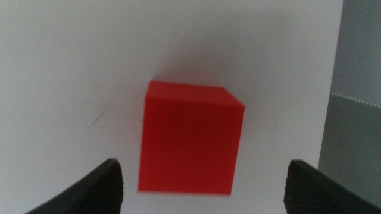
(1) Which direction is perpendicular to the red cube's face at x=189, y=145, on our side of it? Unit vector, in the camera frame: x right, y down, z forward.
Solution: (0.12, 0.22, -0.97)
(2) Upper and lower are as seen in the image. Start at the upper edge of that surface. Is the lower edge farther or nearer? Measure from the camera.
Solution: Farther
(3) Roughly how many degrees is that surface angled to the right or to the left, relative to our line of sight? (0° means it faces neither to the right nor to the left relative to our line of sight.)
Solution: To the right by 7 degrees
